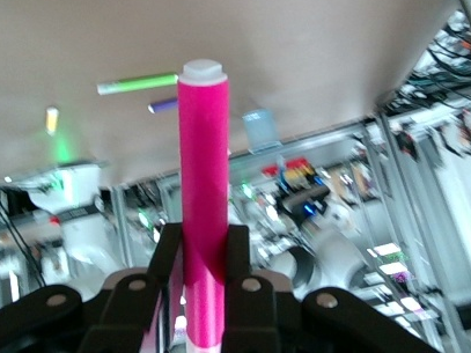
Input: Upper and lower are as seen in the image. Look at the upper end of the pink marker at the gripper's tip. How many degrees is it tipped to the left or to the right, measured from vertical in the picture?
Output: 1 degree to the left
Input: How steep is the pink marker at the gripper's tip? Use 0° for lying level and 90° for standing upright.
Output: 53 degrees
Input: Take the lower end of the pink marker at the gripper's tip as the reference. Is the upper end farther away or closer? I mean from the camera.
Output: closer
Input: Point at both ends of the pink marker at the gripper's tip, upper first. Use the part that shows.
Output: (202, 60) and (206, 352)
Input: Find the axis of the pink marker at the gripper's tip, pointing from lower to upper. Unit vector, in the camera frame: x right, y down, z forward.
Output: x=0.01, y=-0.88, z=-0.48
